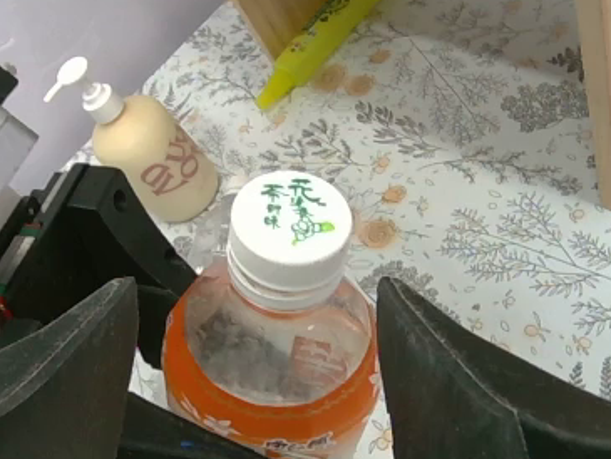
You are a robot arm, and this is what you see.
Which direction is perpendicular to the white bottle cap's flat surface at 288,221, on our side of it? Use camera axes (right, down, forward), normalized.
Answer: x=0.11, y=-0.55, z=-0.83
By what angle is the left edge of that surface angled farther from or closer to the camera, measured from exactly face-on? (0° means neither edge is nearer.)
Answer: 6° closer
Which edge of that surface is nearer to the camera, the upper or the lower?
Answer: lower
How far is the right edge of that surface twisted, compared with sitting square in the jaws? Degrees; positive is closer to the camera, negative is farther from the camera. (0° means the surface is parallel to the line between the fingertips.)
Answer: -3
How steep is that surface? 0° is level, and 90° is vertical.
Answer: 29°
